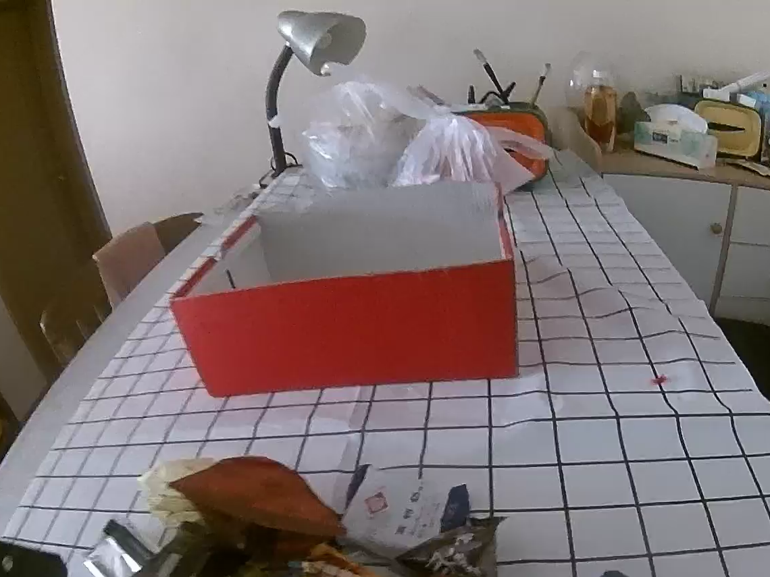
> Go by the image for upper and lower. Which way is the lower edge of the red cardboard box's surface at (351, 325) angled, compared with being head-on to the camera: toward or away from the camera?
away
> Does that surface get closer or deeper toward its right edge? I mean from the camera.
closer
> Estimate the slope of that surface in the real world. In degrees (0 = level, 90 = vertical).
86°
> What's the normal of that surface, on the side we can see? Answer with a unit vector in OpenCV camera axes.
x=-0.13, y=0.53, z=-0.84
